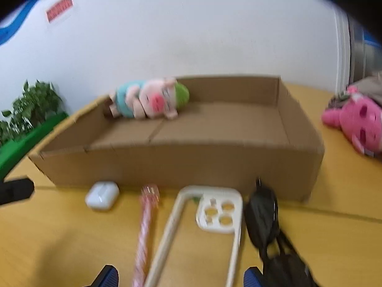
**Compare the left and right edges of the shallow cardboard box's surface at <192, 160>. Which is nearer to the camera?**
Right

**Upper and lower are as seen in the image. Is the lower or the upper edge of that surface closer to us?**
Upper

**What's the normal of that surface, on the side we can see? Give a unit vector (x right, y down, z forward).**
[-0.20, 0.62, -0.76]

